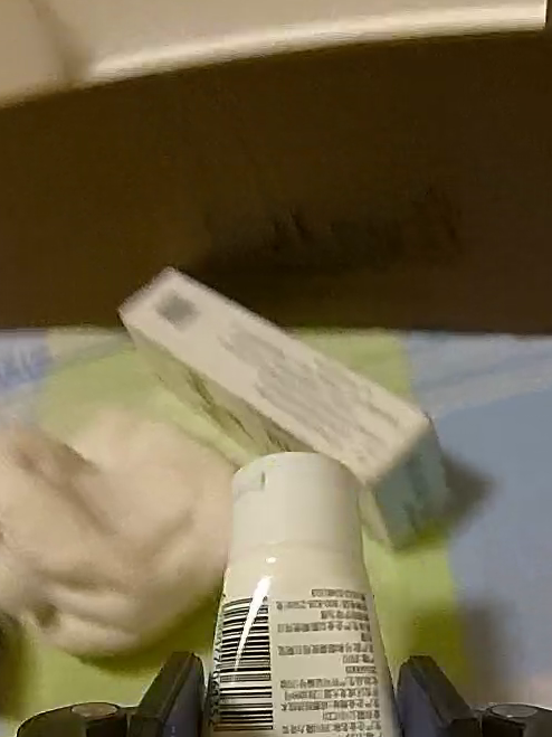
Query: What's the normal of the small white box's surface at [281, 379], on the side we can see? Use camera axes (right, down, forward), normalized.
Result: x=-0.35, y=-0.61, z=-0.71
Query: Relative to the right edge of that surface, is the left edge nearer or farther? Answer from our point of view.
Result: Farther
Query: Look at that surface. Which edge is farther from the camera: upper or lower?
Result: The upper edge
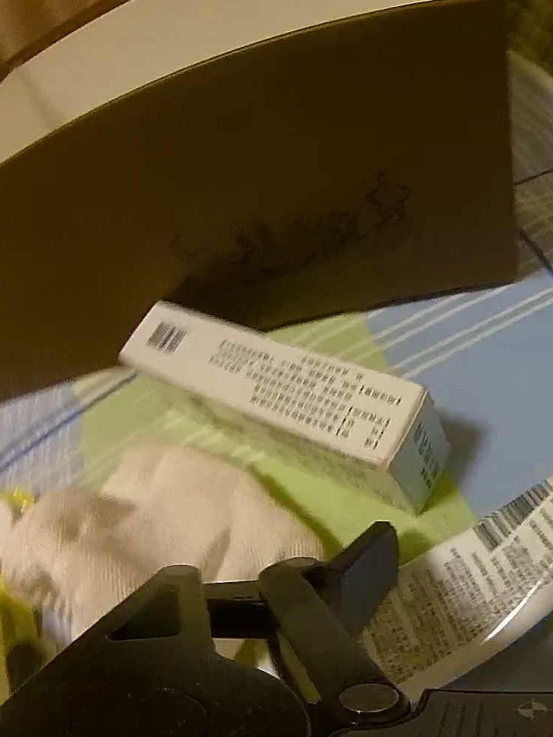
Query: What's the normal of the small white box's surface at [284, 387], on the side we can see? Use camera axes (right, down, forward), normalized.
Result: x=-0.45, y=-0.50, z=-0.74
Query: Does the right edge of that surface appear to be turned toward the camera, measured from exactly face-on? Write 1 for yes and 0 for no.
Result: 1
